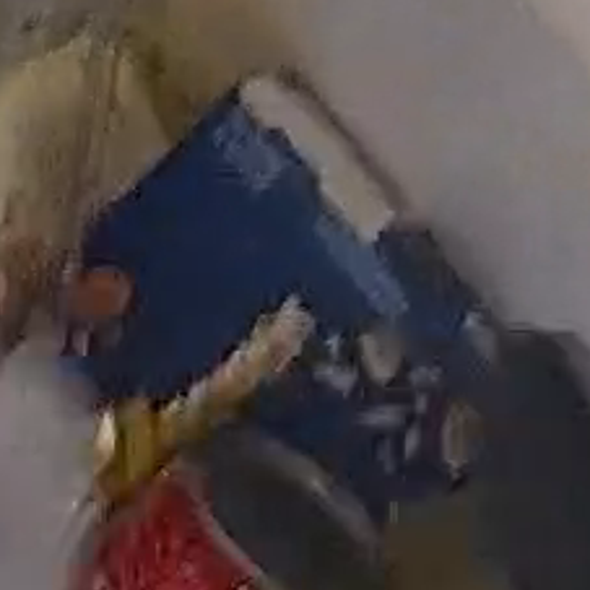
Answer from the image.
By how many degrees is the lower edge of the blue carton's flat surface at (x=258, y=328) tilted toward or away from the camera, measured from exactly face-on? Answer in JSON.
{"direction": "away", "degrees": 12}
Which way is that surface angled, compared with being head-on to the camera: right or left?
Left.
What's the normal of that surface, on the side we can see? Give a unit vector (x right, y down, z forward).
(-0.40, 0.17, -0.90)
